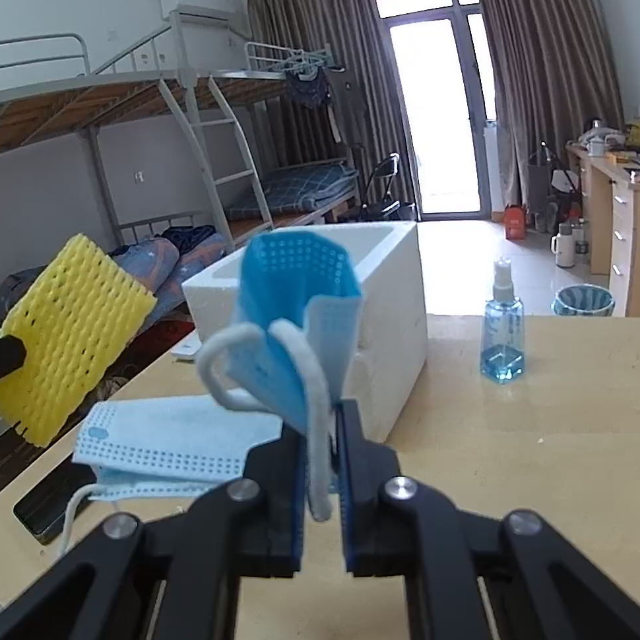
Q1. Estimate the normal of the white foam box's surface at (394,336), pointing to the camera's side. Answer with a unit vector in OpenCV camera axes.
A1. x=0.87, y=0.06, z=-0.49

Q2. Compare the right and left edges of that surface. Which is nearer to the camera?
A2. the left edge

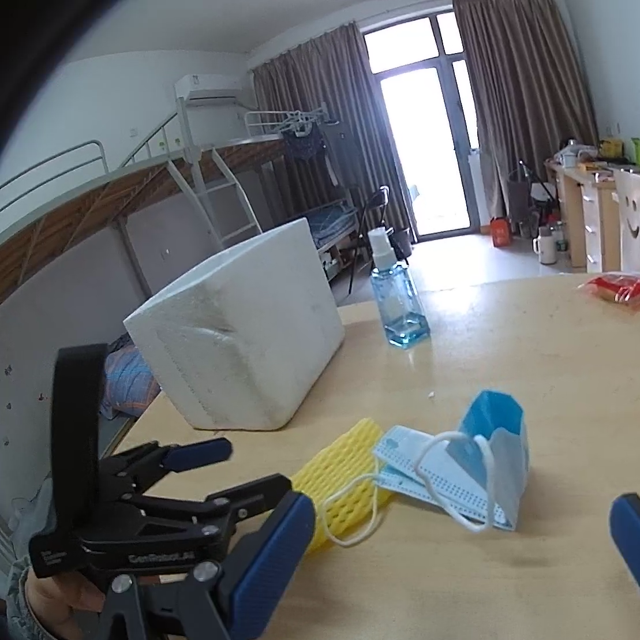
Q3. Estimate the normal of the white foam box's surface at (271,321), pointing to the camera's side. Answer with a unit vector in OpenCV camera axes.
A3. x=0.81, y=-0.13, z=-0.57

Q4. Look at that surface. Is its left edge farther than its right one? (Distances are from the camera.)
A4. no

